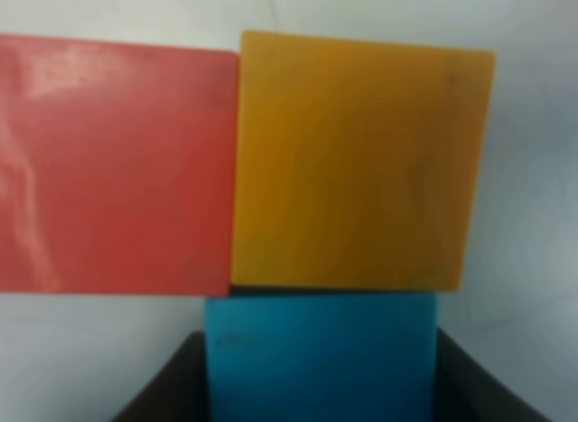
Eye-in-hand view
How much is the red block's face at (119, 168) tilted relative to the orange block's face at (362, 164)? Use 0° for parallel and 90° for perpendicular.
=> 1 degree
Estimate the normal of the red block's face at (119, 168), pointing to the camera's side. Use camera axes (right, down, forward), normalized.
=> (0.03, 0.17, -0.98)
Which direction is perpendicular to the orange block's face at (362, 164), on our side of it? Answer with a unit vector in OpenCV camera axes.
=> (0.05, 0.17, -0.98)
